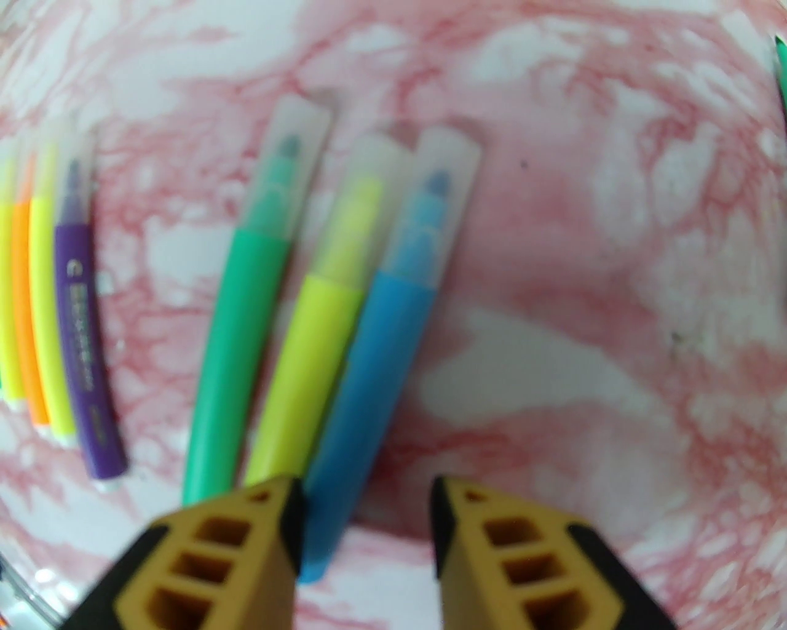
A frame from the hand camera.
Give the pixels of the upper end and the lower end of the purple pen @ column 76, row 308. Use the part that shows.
column 78, row 134 and column 112, row 479
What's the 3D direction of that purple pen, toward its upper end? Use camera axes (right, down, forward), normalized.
x=-0.16, y=-0.99, z=-0.01
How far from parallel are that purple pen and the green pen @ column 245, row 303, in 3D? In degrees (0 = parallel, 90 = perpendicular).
24 degrees
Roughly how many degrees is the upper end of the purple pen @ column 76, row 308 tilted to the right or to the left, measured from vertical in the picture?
6 degrees left
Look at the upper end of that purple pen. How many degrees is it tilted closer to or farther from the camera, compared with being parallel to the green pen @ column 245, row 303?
16 degrees farther
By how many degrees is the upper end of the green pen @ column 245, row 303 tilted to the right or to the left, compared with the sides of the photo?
14 degrees right
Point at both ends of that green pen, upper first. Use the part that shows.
column 308, row 99 and column 207, row 510
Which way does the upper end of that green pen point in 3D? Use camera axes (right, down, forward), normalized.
x=0.25, y=-0.97, z=0.00
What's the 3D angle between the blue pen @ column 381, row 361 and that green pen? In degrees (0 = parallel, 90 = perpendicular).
5 degrees
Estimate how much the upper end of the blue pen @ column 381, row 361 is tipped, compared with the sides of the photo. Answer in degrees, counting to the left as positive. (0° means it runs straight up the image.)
-19
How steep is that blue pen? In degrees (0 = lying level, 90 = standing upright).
3 degrees
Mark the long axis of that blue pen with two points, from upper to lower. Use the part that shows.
column 457, row 130 and column 298, row 581
